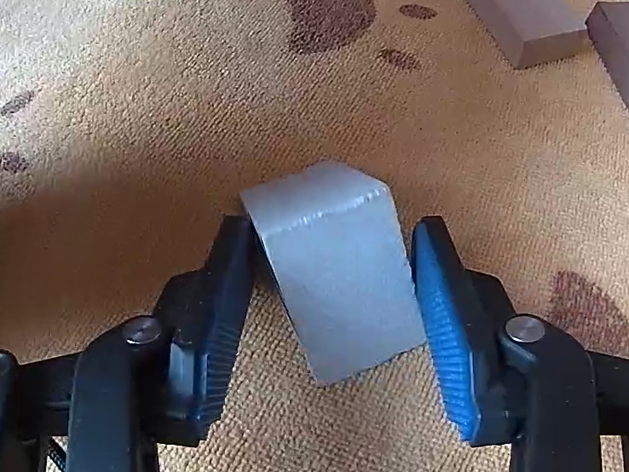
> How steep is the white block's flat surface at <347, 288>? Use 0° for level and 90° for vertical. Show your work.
Normal (right, down, forward): (0.20, 0.26, -0.94)
Up: (-0.01, -0.44, -0.90)
Result: 43 degrees
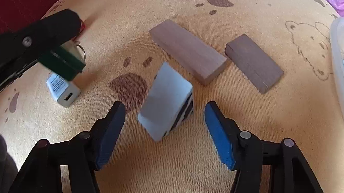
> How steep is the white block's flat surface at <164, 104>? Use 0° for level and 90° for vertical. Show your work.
Normal (right, down, forward): (-0.57, 0.15, -0.81)
Up: (-0.16, -0.43, -0.89)
Result: 42 degrees
